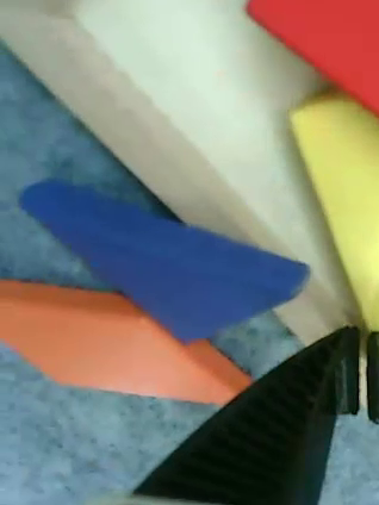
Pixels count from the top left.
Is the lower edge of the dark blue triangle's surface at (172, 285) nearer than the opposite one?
nope
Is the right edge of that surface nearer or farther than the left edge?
nearer
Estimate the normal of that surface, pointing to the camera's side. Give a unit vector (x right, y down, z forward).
x=-0.58, y=0.62, z=-0.53
